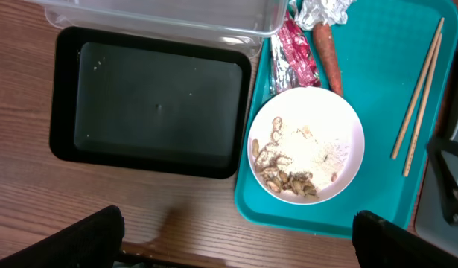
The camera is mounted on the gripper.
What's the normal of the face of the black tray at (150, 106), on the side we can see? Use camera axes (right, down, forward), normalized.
x=0.01, y=0.11, z=-0.99

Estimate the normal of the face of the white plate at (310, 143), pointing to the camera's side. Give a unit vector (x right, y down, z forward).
x=0.04, y=0.10, z=-0.99

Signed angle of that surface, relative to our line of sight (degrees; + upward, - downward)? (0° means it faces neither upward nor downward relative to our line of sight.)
-8

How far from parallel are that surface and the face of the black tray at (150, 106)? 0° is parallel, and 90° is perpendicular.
2 deg

